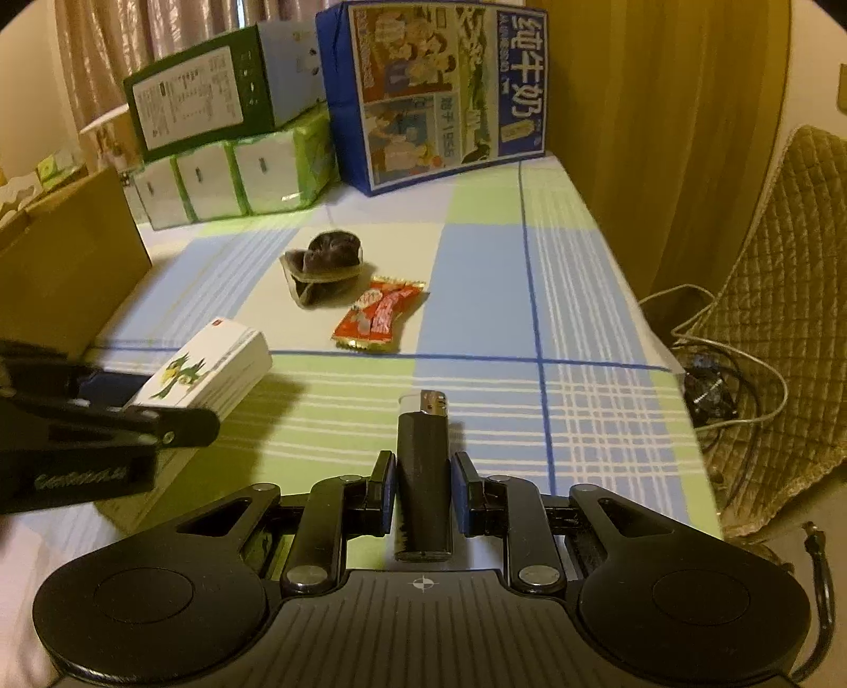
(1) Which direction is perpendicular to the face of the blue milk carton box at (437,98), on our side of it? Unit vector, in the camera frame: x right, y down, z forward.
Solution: [0.52, 0.56, -0.65]
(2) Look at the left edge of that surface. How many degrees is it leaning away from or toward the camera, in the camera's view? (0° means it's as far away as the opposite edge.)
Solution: Toward by 33°
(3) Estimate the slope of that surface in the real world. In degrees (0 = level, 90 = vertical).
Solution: 88°
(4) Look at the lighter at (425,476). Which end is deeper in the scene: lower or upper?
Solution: Upper
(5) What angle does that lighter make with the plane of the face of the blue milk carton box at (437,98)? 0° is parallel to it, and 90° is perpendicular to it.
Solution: 59°
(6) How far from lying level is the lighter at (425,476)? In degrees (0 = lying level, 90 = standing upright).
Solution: 3°
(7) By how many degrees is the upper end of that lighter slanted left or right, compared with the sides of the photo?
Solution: Left by 1°
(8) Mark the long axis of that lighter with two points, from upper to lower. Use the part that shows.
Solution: (423,390) and (426,561)
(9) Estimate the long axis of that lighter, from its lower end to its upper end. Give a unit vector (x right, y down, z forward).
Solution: [-0.01, -0.66, 0.75]
